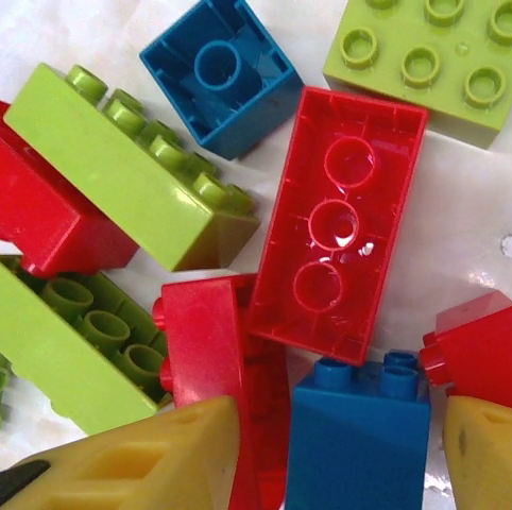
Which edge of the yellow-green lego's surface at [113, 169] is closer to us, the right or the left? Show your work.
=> Normal (right, down, forward): (-0.34, 0.00, -0.94)
Result: Right.
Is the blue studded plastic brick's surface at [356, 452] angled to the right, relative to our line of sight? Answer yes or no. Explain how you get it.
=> Normal (right, down, forward): (-0.38, -0.04, -0.93)
Result: No.
